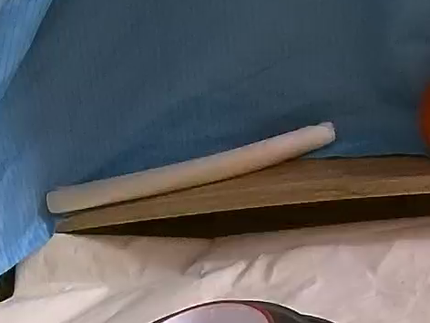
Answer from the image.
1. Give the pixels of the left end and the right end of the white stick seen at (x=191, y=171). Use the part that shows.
(x=48, y=211) and (x=337, y=138)
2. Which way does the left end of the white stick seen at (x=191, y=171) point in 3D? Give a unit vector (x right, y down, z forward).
x=-0.97, y=0.23, z=0.13
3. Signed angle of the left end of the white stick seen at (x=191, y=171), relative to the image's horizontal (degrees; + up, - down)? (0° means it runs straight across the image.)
-14
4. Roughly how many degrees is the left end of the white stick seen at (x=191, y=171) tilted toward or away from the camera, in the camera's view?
10° away from the camera
